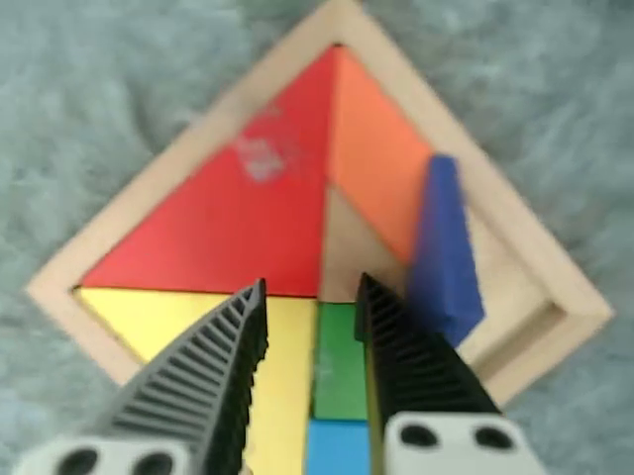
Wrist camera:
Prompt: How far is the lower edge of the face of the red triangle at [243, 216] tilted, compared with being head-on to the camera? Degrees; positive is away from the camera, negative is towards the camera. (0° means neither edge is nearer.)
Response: 4

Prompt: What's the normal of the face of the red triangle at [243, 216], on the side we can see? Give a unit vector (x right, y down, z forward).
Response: [-0.02, 0.12, -0.99]

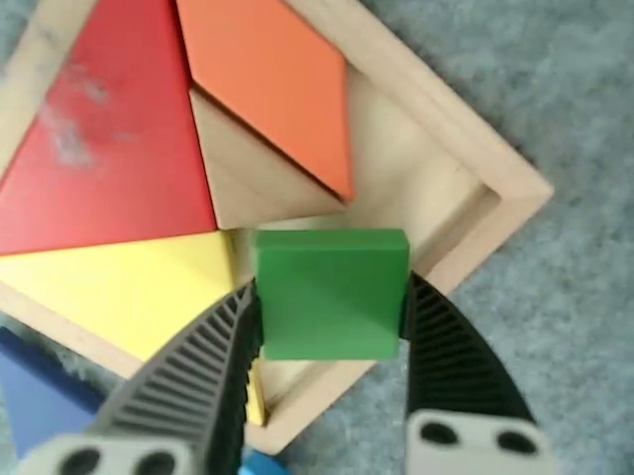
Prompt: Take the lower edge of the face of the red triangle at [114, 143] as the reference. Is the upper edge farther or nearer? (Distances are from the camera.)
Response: Nearer.

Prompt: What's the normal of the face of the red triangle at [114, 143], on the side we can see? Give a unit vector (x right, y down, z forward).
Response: [0.00, 0.39, -0.92]

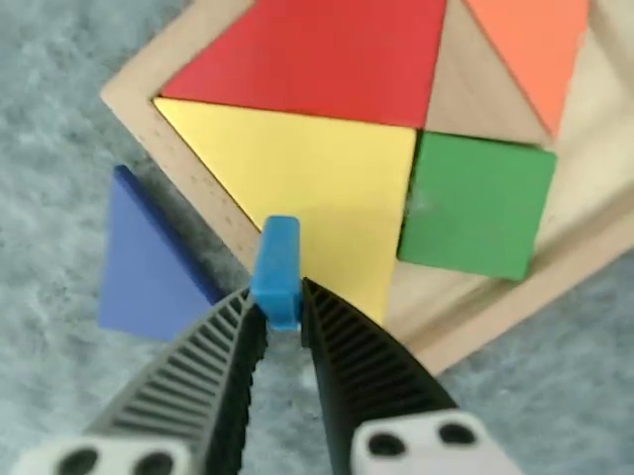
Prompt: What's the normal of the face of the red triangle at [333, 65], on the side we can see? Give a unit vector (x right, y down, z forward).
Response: [-0.03, 0.25, -0.97]

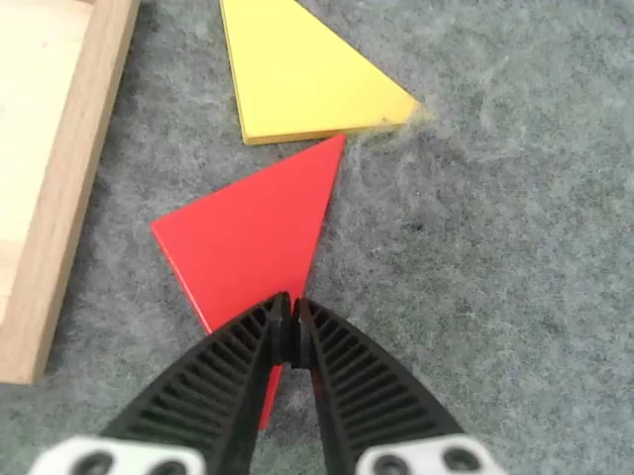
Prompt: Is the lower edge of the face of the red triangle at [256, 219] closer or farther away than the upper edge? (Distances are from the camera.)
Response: Closer.

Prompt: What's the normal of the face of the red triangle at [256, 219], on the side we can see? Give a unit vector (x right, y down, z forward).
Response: [0.22, -0.25, -0.94]

